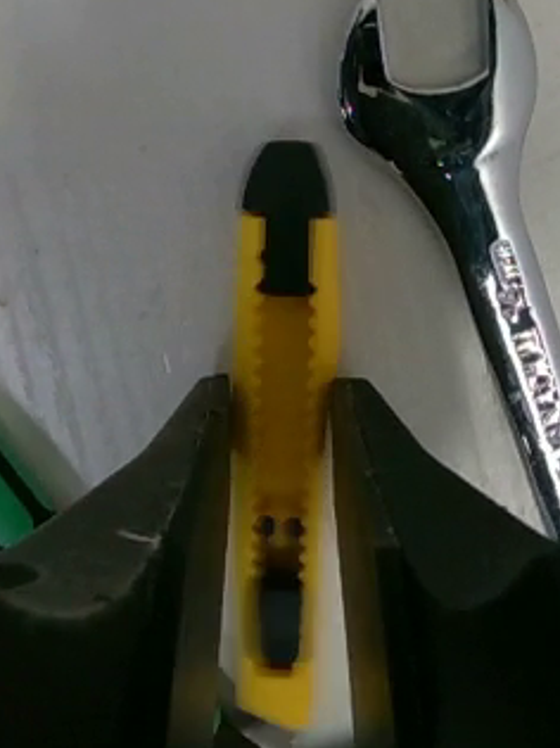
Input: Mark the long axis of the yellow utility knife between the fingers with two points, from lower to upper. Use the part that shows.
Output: column 266, row 727 and column 292, row 141
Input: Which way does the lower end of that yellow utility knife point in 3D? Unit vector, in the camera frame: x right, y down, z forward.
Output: x=-0.04, y=0.95, z=0.31
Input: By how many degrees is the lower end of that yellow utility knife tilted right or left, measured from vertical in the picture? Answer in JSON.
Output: {"direction": "left", "degrees": 2}
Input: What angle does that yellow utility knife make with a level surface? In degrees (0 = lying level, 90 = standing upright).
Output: 3°
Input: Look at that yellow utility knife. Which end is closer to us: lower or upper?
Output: The upper end
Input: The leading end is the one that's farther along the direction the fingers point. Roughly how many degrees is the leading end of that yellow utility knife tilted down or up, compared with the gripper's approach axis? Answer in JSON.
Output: {"direction": "up", "degrees": 53}
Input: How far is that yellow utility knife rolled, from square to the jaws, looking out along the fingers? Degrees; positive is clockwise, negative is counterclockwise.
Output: 4
